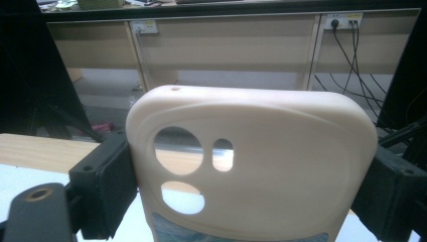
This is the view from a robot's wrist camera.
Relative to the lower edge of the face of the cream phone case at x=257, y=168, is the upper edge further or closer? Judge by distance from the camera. closer
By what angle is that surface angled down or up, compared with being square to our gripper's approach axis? 3° down
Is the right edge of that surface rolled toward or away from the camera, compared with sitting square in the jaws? toward
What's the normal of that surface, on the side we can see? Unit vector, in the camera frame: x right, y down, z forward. (-0.15, 0.35, -0.93)
